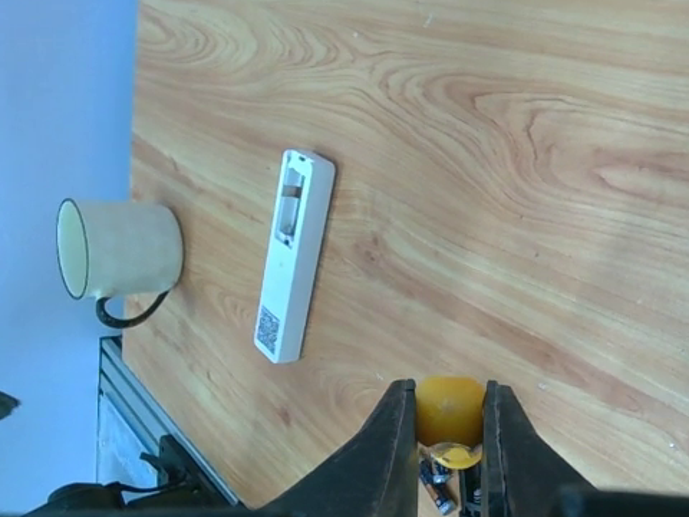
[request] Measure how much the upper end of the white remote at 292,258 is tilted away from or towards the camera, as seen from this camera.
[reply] towards by 17°
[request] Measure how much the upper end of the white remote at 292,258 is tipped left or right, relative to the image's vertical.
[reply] right by 10°
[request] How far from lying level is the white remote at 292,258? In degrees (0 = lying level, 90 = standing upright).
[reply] 1°
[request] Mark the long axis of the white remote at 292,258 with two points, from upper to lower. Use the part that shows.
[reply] 310,152 and 275,362
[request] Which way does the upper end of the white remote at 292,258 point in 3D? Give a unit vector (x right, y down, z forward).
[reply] x=0.19, y=-0.94, z=-0.27
